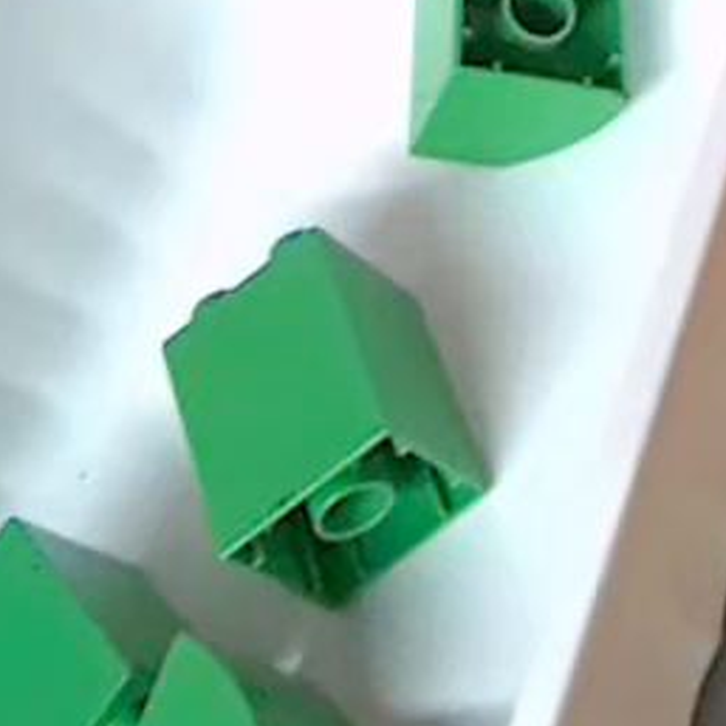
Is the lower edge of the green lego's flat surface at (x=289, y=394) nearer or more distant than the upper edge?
Nearer.
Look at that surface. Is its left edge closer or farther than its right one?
Farther.
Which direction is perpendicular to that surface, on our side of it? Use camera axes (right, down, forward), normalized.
x=-0.53, y=-0.32, z=-0.78
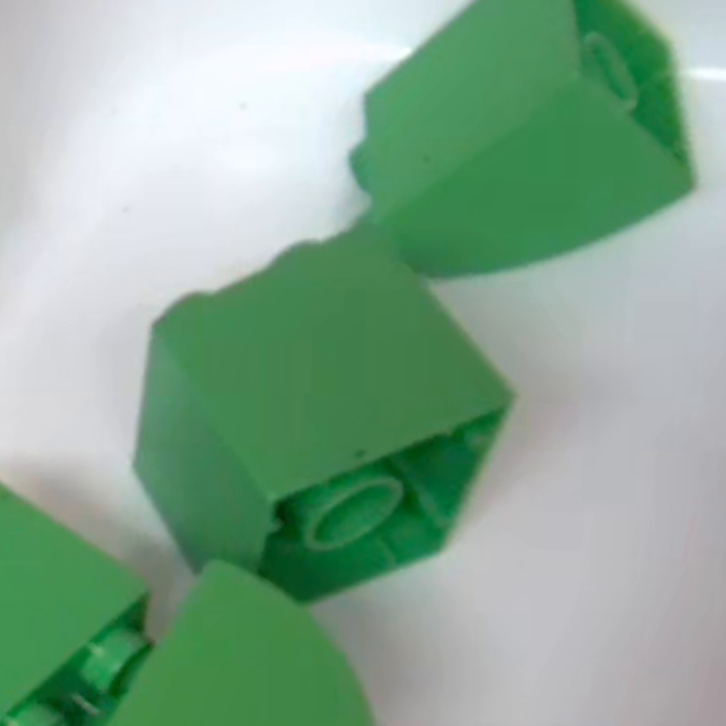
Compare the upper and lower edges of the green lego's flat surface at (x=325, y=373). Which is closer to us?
Lower.
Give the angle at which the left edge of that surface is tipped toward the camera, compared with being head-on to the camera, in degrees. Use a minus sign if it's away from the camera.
8
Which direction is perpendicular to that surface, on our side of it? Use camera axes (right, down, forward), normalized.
x=0.12, y=-0.68, z=-0.73
